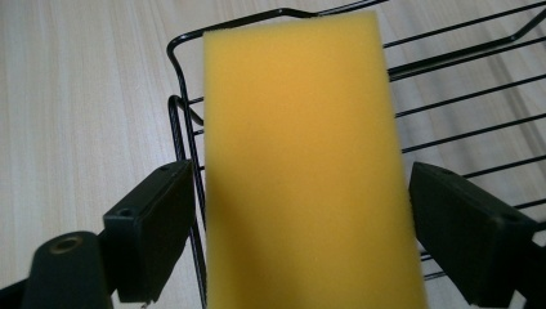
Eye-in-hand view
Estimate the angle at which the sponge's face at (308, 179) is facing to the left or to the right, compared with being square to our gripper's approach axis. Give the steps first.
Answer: Normal (right, down, forward): (-0.05, -0.20, -0.98)
Fingers: (-0.01, -0.31, 0.95)
Result: 4° left
